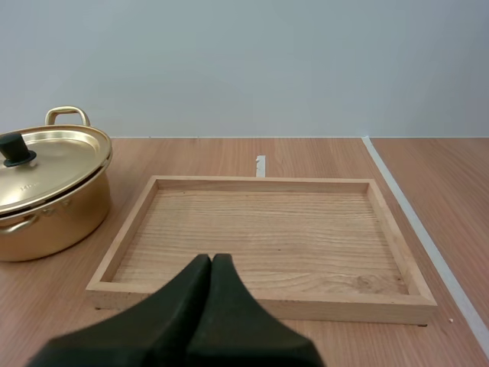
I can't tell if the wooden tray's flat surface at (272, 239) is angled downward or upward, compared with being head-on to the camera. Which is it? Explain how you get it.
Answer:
Normal (right, down, forward): (-0.03, -0.81, -0.58)
Result: up
